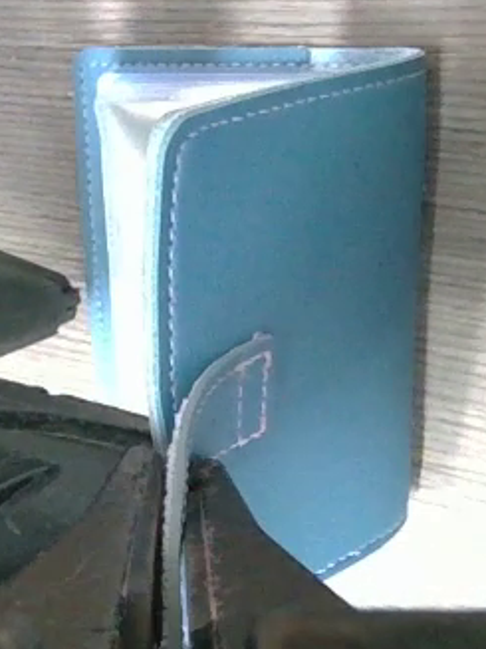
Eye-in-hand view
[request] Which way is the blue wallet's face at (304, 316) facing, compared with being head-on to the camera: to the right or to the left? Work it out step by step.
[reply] Normal (right, down, forward): x=0.73, y=0.26, z=-0.63
Result: right
